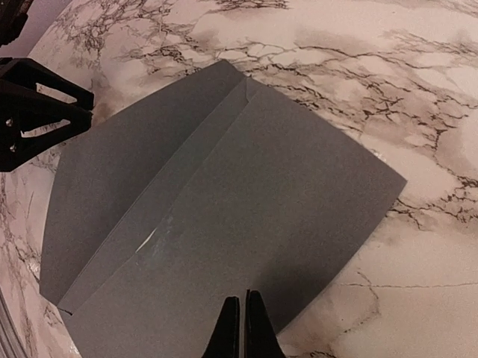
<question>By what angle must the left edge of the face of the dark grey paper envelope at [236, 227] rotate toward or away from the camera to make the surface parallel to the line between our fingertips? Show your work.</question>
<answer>Normal (right, down, forward): x=-0.30, y=-0.29, z=-0.91
Line between the fingertips: x=1.00, y=-0.01, z=0.02
Result: Turn it toward the camera by 18°</answer>
